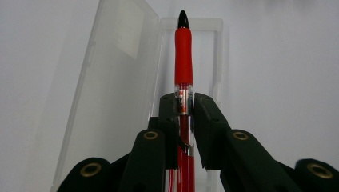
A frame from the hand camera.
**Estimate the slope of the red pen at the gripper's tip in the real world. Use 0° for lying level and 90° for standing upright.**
5°

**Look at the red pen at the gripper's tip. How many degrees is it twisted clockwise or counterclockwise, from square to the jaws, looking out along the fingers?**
1° counterclockwise

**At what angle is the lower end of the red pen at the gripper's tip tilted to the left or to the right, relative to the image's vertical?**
2° to the right

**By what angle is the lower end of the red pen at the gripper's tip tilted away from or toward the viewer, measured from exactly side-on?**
11° toward the viewer

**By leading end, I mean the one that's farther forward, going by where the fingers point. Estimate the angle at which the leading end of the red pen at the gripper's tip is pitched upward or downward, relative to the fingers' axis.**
62° upward

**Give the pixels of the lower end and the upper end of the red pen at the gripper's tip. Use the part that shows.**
<187, 191> and <182, 10>

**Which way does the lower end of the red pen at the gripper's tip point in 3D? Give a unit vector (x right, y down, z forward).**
(0.01, 0.98, -0.18)

